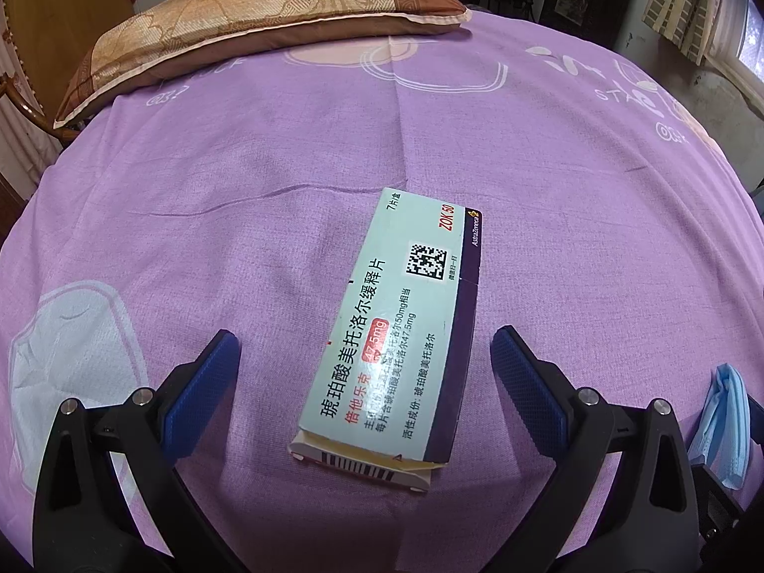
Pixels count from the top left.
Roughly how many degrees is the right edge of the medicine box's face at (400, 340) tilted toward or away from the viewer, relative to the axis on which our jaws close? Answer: 0 degrees.
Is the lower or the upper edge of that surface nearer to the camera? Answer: Lower.
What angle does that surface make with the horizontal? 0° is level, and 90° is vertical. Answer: 3 degrees.
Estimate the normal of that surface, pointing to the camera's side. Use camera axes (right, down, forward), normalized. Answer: [0.05, -0.50, -0.87]
